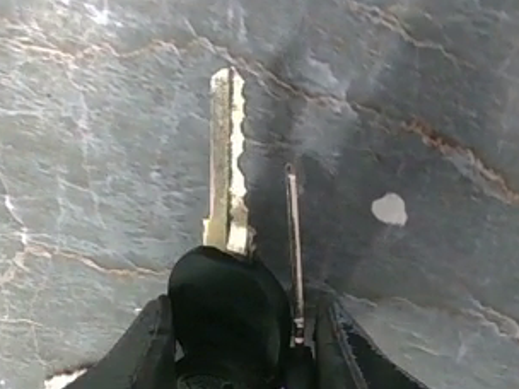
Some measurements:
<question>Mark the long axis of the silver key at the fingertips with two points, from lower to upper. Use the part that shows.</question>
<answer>[227, 255] and [226, 67]</answer>
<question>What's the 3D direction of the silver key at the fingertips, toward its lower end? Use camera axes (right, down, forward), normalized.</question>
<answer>x=0.00, y=0.99, z=0.16</answer>
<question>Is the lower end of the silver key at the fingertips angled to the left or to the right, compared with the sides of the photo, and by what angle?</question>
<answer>right by 1°</answer>
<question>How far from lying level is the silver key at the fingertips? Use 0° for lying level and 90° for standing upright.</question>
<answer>13°</answer>
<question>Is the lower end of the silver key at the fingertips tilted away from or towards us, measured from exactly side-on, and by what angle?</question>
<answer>away by 7°</answer>
